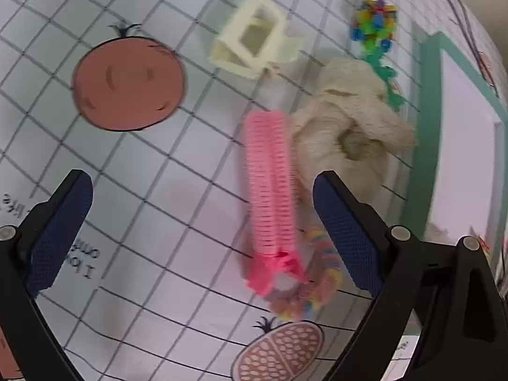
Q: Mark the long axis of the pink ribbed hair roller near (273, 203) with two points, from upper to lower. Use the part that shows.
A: (264, 109) and (277, 296)
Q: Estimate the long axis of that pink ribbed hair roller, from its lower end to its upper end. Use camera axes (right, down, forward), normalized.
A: (-0.09, -1.00, -0.04)
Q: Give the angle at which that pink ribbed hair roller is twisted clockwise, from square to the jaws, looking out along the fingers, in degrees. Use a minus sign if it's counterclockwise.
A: -4
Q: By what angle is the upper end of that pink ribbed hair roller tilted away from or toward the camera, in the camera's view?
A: 6 degrees toward the camera
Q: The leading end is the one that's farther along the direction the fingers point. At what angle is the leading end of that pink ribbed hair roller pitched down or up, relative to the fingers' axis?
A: 57 degrees up
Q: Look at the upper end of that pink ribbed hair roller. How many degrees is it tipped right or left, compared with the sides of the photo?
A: 4 degrees left
